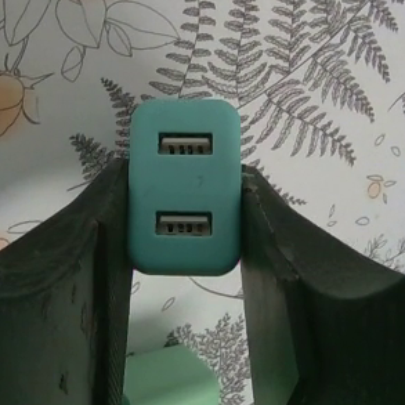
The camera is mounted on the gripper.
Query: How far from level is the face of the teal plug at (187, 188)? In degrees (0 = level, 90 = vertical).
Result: 35°
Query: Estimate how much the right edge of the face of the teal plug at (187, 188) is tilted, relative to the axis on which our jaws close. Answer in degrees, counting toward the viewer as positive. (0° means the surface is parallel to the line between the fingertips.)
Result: -1
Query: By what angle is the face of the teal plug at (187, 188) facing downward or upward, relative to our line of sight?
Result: Up by 3°
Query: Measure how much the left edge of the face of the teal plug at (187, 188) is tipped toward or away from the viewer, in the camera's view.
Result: Toward by 1°
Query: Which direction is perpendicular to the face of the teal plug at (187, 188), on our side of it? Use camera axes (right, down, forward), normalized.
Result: [0.04, -0.02, -1.00]
